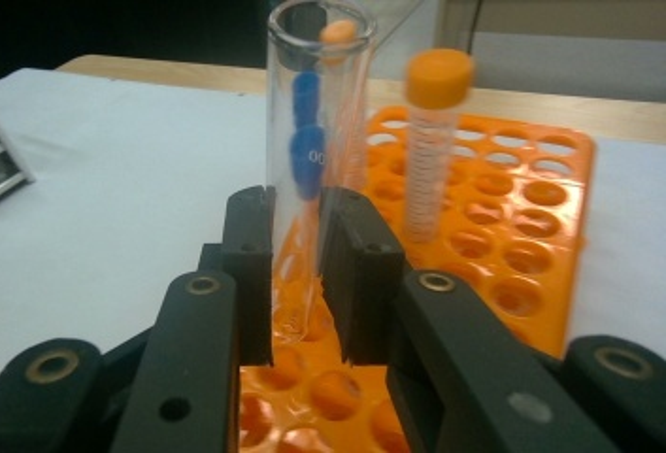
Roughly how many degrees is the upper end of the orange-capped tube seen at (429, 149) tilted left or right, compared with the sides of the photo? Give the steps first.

Ends: upper (440, 49); lower (418, 241)
Result: 7 deg right.

